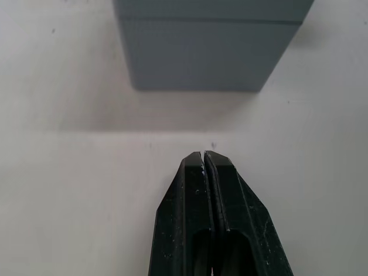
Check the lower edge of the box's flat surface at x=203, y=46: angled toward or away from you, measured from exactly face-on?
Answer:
Away.
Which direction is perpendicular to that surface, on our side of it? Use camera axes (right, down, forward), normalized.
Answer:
x=0.04, y=0.90, z=-0.43
